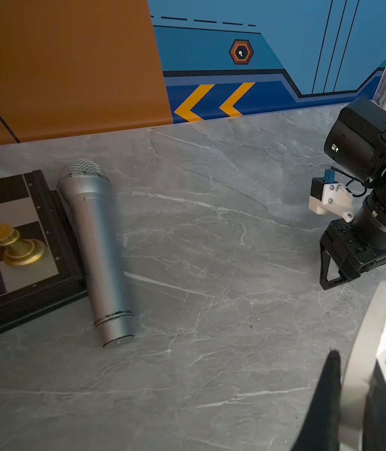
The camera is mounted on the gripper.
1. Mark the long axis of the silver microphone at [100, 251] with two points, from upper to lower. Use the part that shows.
[81, 159] and [118, 340]
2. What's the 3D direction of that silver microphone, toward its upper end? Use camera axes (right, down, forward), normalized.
x=-0.26, y=-0.82, z=0.52
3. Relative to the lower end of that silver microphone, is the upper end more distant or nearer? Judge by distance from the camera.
more distant
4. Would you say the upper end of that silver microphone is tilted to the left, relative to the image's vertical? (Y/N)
Y
